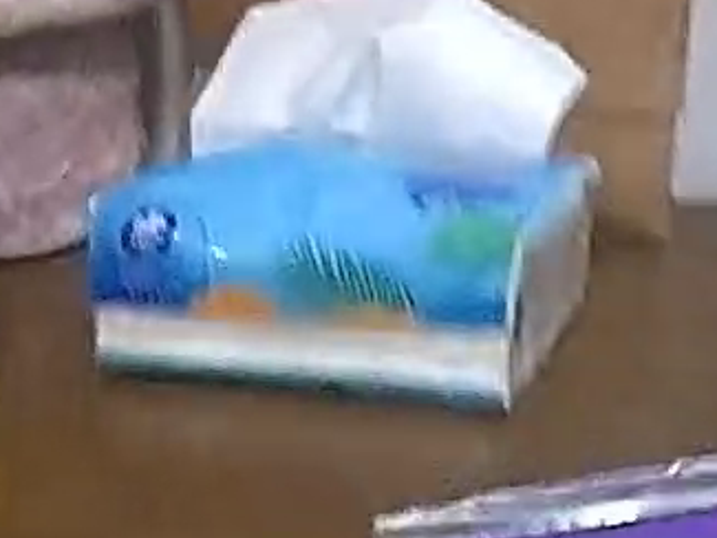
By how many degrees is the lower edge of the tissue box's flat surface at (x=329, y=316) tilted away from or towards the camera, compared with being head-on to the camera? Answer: 21° away
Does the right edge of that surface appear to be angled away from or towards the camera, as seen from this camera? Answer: towards
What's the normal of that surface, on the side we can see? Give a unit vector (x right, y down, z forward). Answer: [-0.32, 0.31, -0.90]
